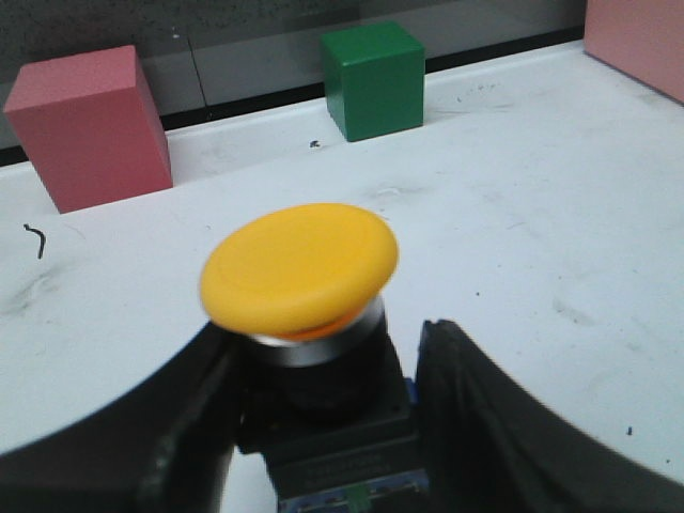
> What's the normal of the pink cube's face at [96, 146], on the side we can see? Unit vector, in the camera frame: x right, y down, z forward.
x=0.29, y=0.64, z=-0.71
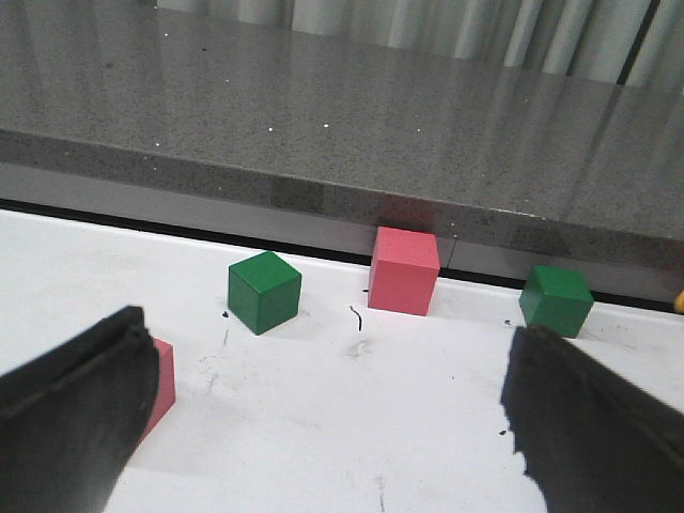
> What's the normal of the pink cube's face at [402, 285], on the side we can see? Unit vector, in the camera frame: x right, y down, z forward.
x=-0.08, y=0.57, z=-0.81
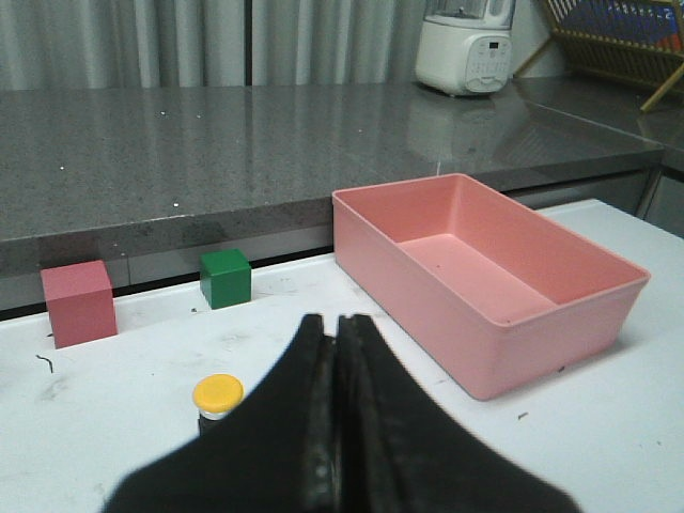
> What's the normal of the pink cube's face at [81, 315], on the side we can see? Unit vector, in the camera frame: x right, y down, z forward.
x=0.49, y=0.48, z=-0.73
